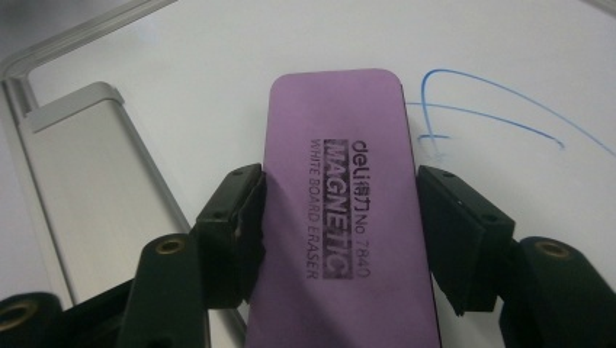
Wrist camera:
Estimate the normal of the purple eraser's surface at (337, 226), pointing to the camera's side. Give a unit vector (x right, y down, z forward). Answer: [-0.07, -0.40, -0.91]
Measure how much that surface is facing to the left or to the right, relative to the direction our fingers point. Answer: Left by 6 degrees.
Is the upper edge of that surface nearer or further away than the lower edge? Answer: Further away.
